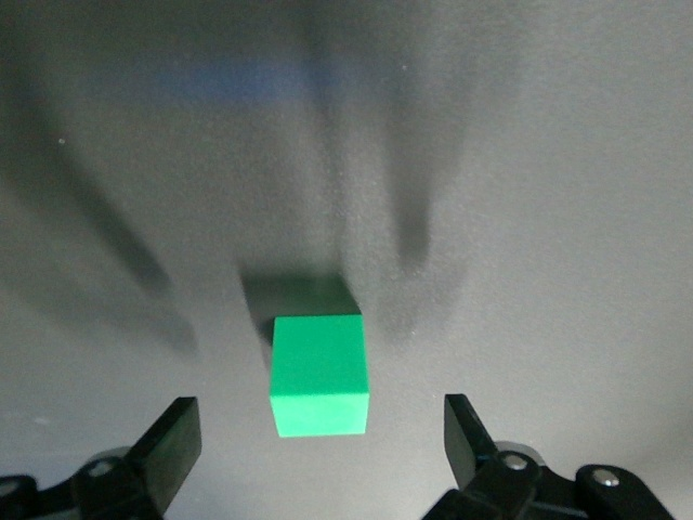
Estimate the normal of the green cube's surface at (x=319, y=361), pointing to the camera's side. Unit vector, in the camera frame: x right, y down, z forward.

(0.00, -0.67, -0.74)

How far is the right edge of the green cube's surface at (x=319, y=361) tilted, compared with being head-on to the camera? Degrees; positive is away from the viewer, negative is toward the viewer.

-3

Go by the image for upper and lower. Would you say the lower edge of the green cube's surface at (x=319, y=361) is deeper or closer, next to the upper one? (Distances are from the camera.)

Closer

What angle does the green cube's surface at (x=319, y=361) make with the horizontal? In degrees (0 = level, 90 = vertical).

87°

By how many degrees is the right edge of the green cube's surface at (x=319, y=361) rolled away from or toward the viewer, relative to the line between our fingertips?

Away from the viewer by 1°

